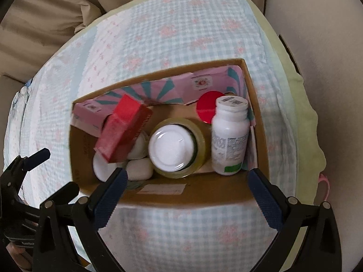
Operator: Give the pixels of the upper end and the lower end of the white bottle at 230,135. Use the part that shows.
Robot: 232,95 and 226,175
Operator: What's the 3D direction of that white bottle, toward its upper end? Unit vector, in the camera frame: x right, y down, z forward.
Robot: [-0.07, -0.90, -0.43]
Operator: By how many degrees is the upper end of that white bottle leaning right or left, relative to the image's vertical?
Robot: right by 5°
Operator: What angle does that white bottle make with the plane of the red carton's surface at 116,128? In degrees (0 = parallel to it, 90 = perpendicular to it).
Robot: 32°
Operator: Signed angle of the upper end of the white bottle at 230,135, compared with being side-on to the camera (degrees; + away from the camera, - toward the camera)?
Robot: -28
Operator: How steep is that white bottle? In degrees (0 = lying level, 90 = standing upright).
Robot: 32°
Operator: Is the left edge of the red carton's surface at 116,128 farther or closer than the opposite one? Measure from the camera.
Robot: farther
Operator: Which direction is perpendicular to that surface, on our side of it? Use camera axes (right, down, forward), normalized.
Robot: [-0.23, -0.12, -0.97]
